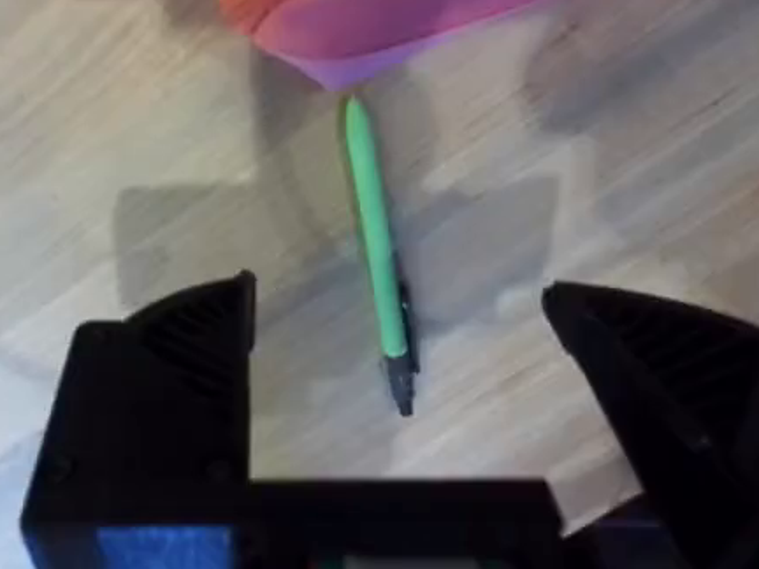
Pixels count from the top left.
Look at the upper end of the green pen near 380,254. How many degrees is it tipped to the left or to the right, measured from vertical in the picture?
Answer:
left by 10 deg
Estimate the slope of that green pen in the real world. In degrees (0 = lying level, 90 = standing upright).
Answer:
0 deg
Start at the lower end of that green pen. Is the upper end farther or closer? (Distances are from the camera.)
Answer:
closer
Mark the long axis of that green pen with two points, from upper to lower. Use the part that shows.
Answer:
351,96 and 410,415
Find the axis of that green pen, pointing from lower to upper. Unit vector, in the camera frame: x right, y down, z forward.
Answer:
[-0.17, -0.91, -0.37]
